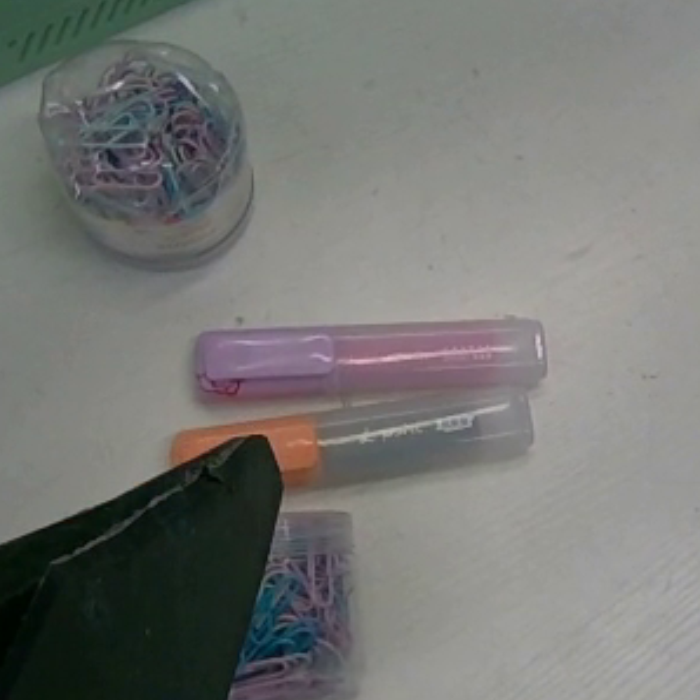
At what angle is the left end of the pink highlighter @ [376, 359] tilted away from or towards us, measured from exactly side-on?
Towards by 7 degrees

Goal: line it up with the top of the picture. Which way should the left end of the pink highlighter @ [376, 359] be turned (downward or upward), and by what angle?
Turn it up by 2 degrees

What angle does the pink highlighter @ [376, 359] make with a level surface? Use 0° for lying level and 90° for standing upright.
3 degrees

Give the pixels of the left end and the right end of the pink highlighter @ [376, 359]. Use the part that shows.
[195, 367] and [546, 353]

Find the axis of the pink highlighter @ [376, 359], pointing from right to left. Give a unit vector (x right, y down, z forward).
[-1.00, 0.04, -0.08]

